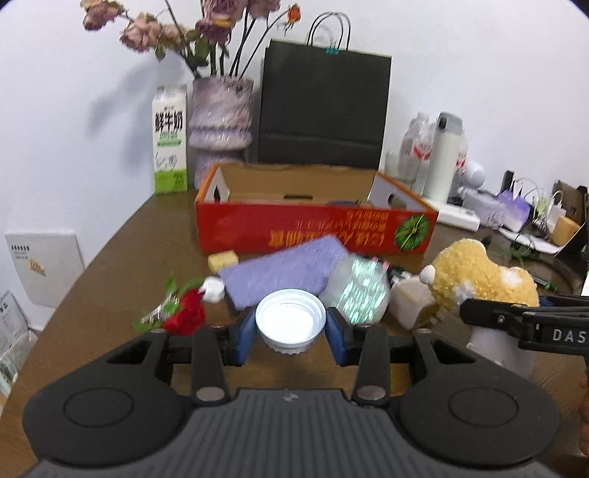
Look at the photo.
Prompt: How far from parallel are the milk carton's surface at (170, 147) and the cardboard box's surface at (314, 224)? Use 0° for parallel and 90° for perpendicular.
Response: 10°

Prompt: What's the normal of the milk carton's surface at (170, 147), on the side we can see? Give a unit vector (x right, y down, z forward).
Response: x=0.31, y=0.44, z=-0.84

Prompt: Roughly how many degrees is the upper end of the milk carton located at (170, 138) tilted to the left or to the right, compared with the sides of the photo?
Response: 0°

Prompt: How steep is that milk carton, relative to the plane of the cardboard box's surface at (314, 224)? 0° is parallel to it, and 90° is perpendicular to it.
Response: 5°

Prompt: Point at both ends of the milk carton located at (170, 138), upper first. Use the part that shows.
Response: (172, 85) and (172, 192)

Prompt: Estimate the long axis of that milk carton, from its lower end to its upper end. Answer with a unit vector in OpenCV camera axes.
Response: x=0.09, y=-0.90, z=-0.43

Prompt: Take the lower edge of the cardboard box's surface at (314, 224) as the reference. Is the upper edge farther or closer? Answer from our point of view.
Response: closer

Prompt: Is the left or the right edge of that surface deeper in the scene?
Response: the right edge

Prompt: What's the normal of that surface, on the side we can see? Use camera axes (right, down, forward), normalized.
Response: x=0.14, y=0.51, z=-0.85

